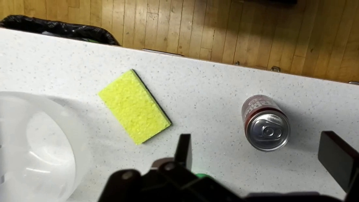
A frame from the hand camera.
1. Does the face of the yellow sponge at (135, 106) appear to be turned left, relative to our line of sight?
Yep
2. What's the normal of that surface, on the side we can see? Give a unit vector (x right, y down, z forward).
(-0.20, 0.18, -0.96)
